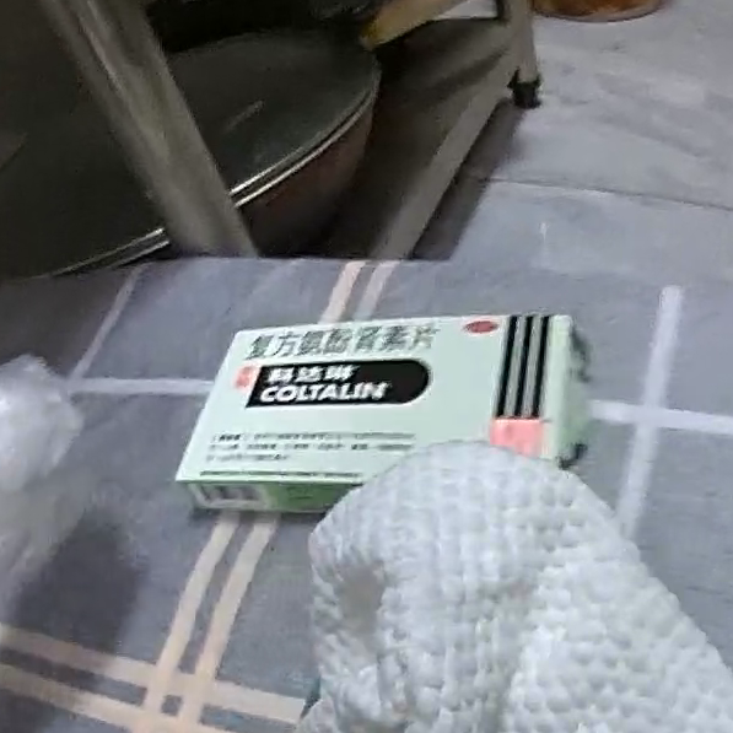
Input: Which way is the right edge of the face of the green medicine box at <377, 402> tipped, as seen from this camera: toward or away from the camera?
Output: Toward.
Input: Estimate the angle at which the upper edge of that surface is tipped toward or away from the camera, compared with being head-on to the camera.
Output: Away by 40 degrees.
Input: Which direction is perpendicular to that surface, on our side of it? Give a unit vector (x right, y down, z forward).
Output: (-0.28, -0.65, -0.71)
